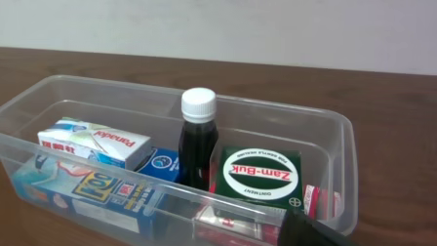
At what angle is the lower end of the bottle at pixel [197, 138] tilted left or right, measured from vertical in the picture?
6 degrees left
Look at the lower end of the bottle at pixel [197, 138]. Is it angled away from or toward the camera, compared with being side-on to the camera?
away
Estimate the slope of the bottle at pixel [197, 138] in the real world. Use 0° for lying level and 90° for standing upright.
79 degrees
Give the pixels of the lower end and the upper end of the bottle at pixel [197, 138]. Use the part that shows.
[192, 188] and [203, 88]
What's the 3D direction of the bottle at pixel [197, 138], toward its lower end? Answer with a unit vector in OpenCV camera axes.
(-0.12, 0.91, 0.40)
